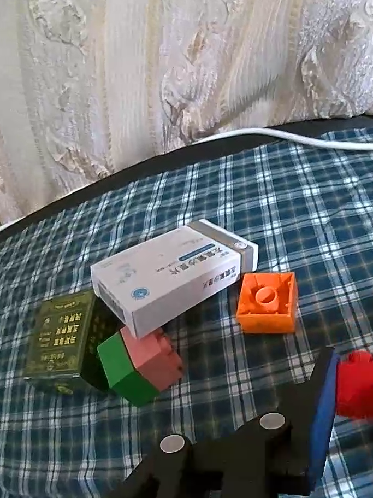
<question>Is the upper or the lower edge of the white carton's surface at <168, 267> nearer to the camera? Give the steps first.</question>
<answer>Normal (right, down, forward): x=-0.07, y=-0.88, z=-0.48
Result: lower</answer>
